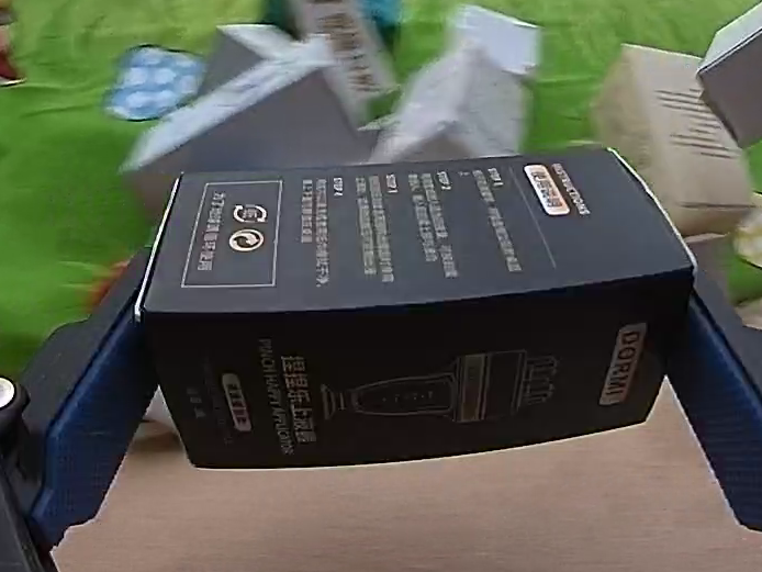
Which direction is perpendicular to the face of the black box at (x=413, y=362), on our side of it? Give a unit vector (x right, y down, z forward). (0.08, 0.63, -0.77)
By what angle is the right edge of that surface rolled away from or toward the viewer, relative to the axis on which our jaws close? 6° away
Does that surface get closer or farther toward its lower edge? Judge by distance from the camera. farther
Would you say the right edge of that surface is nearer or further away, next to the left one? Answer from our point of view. further away
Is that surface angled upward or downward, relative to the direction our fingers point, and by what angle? 6° down
